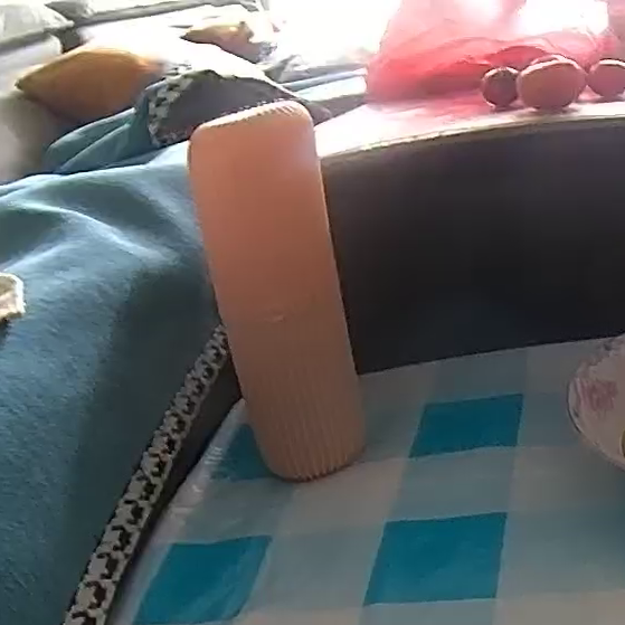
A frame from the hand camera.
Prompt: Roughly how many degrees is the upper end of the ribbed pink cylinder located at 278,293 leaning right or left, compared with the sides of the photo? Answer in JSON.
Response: {"direction": "left", "degrees": 12}

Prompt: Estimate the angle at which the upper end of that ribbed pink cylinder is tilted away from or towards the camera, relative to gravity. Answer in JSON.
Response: {"direction": "none", "degrees": 0}

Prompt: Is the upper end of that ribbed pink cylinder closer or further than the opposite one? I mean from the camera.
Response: Closer

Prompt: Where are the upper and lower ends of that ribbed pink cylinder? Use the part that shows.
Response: 244,110 and 322,477

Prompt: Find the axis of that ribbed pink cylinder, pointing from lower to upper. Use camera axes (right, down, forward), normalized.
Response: x=-0.22, y=-0.93, z=-0.30

